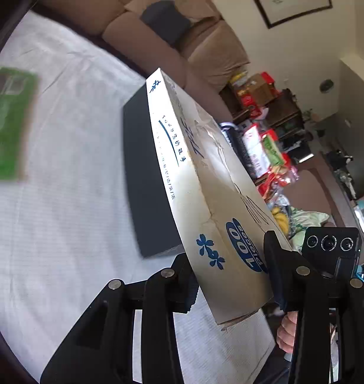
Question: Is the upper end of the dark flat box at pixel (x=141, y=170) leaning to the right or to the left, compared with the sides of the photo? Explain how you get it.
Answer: Ends: upper (x=134, y=84); lower (x=161, y=254)
Result: Left.

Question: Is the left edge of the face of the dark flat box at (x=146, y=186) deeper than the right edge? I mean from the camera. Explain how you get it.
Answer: Normal (right, down, forward): (-0.67, -0.11, -0.74)
Result: Yes.

